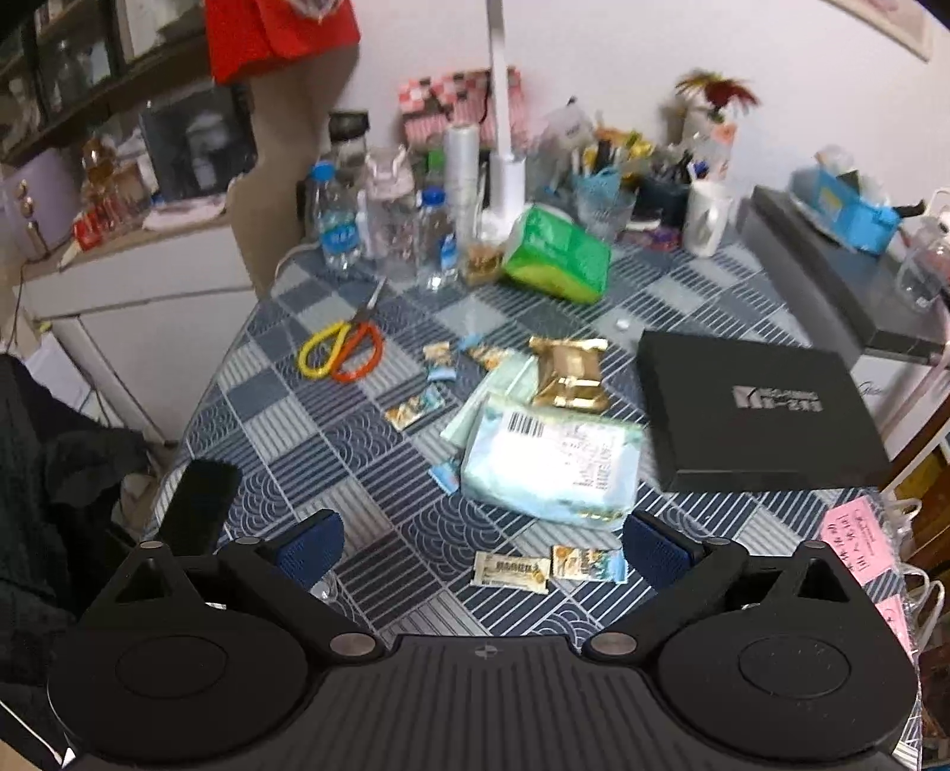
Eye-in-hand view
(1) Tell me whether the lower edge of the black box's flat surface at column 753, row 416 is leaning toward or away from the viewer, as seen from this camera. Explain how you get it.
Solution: Normal (right, down, forward): (-0.03, -0.66, -0.75)
Result: toward
